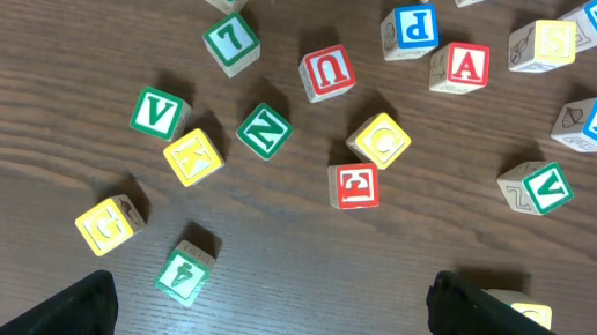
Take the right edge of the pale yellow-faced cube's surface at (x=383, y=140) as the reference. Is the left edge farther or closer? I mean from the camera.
closer
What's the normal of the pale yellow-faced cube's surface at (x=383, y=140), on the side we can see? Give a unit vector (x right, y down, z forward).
x=0.10, y=0.02, z=-0.99
